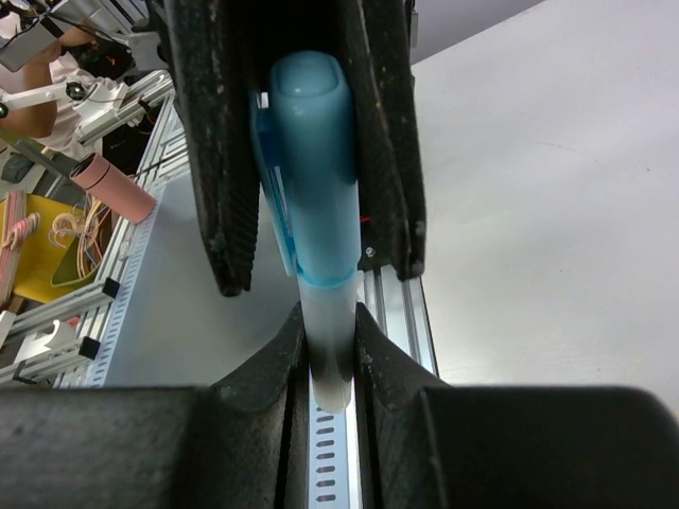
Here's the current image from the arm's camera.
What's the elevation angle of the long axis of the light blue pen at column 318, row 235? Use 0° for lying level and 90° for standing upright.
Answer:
65 degrees
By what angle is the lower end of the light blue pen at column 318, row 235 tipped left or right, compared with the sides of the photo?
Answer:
7 degrees right
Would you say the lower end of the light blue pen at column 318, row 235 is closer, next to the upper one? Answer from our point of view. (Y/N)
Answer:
N
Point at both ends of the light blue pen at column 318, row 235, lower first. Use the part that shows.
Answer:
column 341, row 411 and column 295, row 52
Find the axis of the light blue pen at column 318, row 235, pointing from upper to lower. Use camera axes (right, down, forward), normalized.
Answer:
[0.06, 0.67, 0.74]
